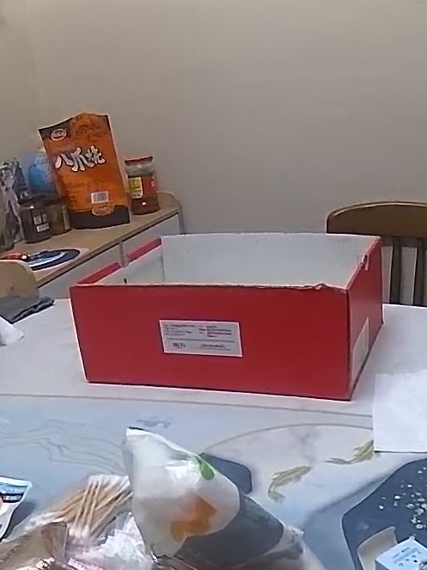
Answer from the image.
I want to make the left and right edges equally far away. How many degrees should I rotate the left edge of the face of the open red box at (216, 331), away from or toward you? turn it toward me by 23 degrees
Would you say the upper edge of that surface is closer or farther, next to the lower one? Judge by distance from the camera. closer
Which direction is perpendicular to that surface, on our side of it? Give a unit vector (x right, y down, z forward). x=-0.36, y=0.34, z=-0.87
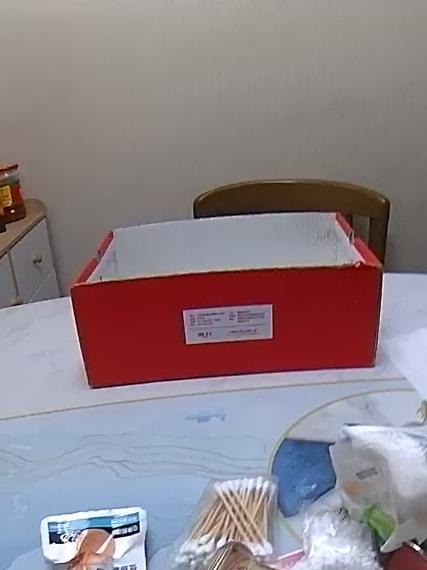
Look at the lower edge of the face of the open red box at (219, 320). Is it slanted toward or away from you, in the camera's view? away from me
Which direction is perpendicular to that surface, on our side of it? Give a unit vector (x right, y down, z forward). x=-0.01, y=0.38, z=-0.92
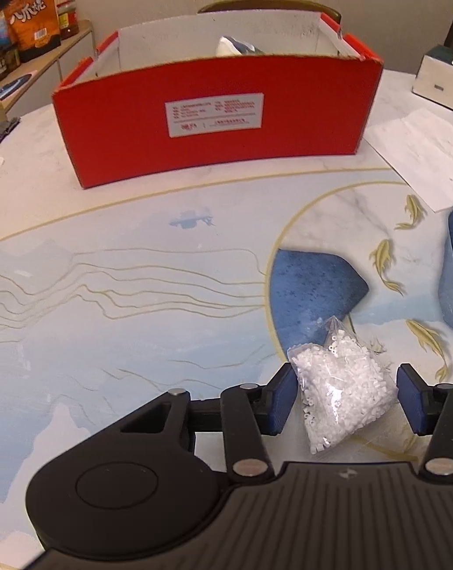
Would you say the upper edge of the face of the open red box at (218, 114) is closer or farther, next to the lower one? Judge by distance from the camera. closer
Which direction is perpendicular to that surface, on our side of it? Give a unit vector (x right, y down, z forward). x=0.12, y=0.86, z=-0.50
